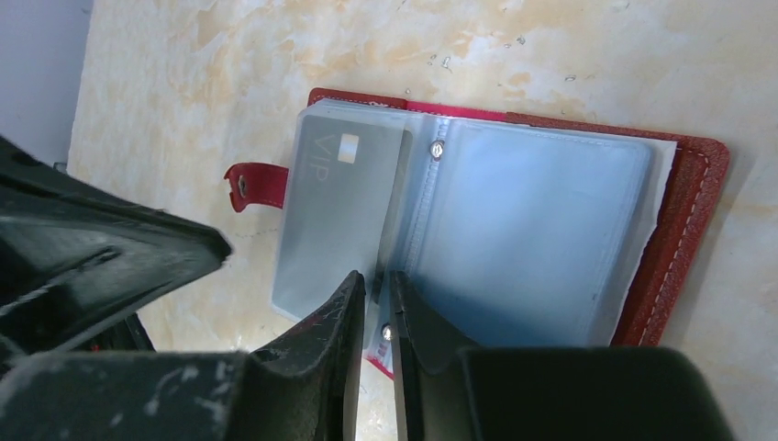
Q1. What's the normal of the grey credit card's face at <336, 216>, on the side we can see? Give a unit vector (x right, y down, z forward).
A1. [-0.62, 0.02, -0.79]

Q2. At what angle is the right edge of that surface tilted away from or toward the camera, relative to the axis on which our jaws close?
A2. toward by 39 degrees

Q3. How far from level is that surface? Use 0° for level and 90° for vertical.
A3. 4 degrees

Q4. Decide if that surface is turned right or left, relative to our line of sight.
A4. left

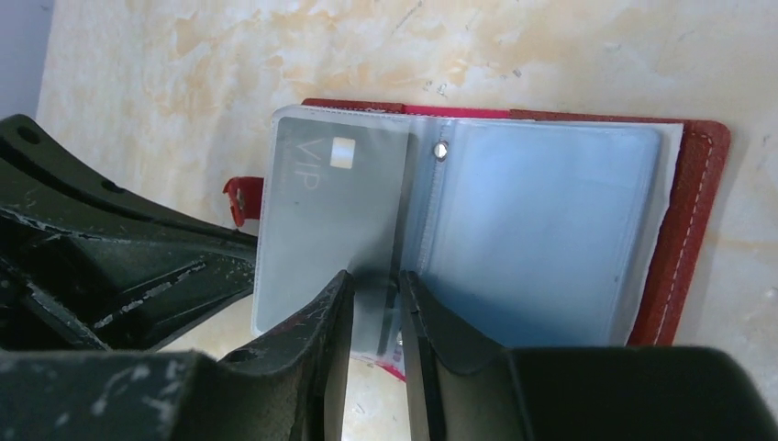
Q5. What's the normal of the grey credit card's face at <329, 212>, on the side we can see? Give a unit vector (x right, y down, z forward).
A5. [-0.24, 0.07, -0.97]

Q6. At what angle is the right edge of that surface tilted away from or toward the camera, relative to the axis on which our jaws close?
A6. toward by 14 degrees

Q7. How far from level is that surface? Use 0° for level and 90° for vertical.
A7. 23 degrees

